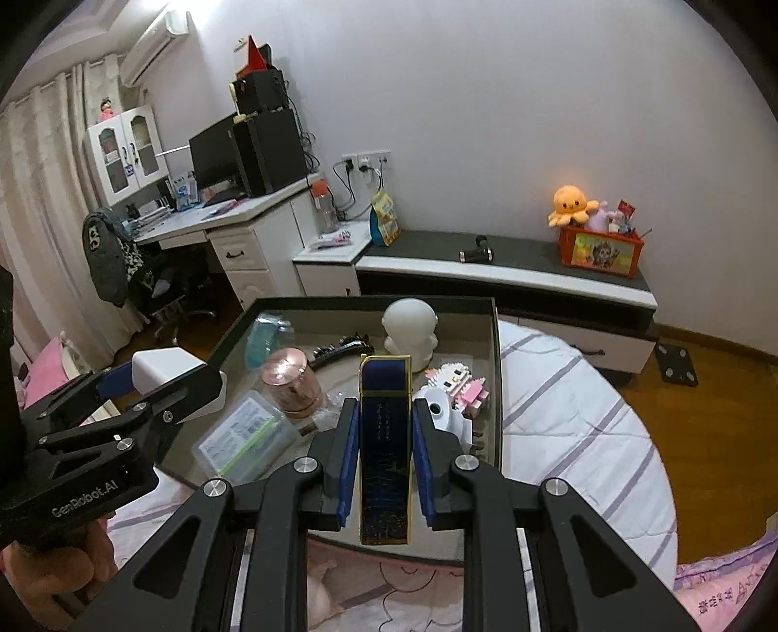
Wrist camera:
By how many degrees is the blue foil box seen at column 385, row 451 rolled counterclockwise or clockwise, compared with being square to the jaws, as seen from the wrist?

1° clockwise

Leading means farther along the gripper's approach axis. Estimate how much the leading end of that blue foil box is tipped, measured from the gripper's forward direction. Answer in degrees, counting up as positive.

62

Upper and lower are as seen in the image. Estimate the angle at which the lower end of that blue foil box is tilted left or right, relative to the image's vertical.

1° left

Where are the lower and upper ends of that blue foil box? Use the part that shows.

column 384, row 545 and column 386, row 356

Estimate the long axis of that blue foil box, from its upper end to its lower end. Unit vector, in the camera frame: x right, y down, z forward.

(-0.01, 0.96, -0.28)

